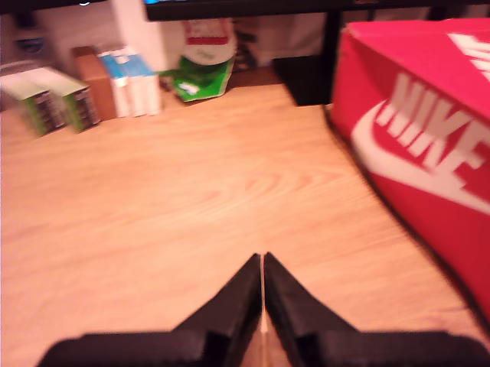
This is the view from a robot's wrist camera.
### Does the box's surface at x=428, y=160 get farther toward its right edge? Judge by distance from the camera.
nope

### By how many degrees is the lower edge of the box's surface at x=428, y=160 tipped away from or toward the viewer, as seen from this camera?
0 degrees

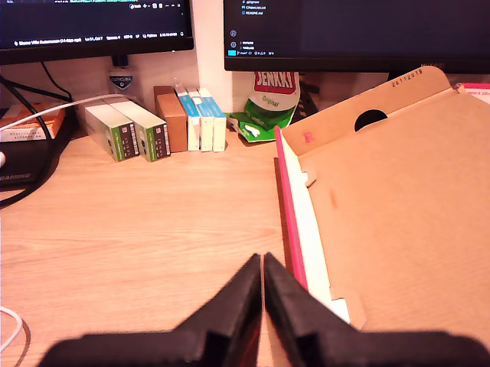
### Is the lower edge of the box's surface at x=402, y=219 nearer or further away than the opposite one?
nearer

